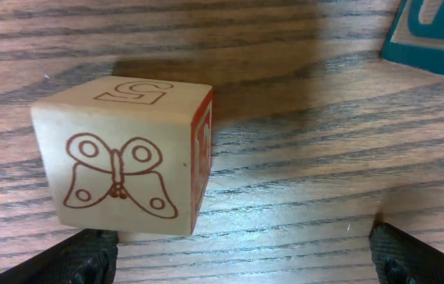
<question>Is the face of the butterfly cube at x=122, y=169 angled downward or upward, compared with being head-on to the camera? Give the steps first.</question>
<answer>Normal (right, down, forward): [-0.11, 0.40, -0.91]
Result: Down</answer>
